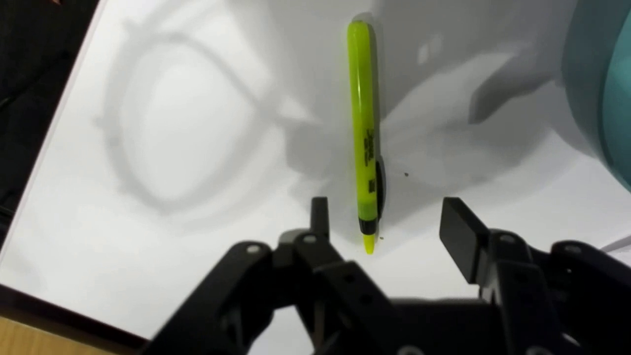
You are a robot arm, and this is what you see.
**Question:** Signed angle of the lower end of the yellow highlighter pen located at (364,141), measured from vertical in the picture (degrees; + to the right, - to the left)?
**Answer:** 3

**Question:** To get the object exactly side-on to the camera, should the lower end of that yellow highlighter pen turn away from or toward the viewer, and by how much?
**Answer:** turn it toward the viewer by 28 deg

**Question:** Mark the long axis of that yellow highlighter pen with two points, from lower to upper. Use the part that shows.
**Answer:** (369,254) and (358,20)

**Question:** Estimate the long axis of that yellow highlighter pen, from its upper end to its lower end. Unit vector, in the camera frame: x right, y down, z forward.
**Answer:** (0.11, 0.86, 0.50)

